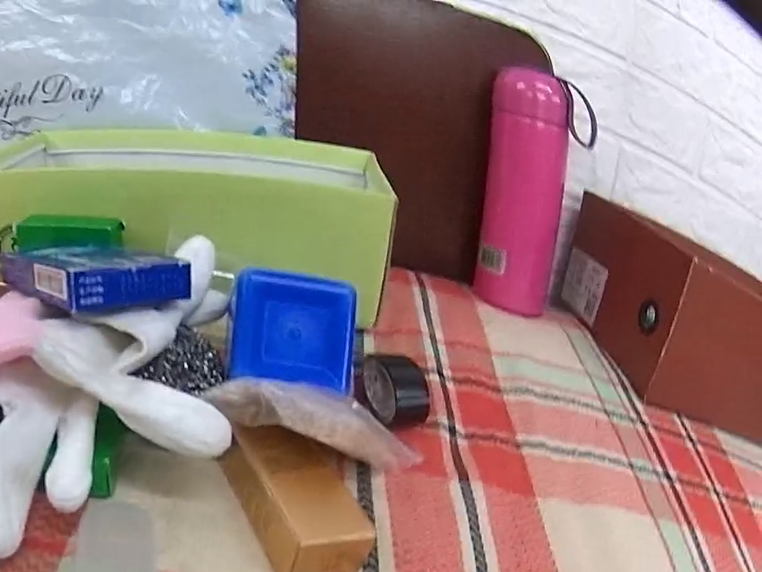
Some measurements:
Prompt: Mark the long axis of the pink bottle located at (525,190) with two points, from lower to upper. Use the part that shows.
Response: (508,312) and (530,68)

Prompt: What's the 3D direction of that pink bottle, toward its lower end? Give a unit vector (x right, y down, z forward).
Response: (-0.13, 0.96, 0.25)

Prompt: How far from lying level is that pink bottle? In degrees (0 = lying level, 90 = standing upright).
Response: 82 degrees

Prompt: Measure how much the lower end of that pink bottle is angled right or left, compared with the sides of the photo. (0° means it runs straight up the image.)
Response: 5 degrees left

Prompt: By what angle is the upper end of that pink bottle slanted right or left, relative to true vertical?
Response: 6 degrees left

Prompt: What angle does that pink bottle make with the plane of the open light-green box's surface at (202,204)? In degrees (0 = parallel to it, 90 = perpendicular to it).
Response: 6 degrees

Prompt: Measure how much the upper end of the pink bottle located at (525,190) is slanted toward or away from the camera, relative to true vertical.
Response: 4 degrees away

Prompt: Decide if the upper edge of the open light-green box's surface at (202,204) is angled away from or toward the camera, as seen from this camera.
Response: toward

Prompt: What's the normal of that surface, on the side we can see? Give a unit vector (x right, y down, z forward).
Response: (0.06, 0.36, -0.93)

